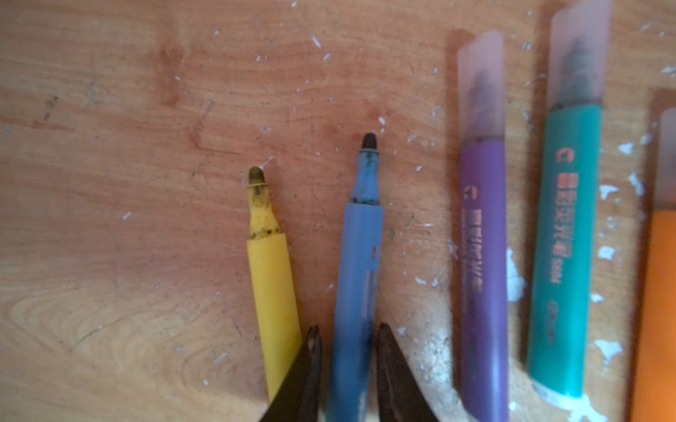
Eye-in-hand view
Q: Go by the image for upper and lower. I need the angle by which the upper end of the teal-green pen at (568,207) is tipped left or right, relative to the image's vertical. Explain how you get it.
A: Ends: upper (583,1); lower (553,404)
Result: Right by 4 deg
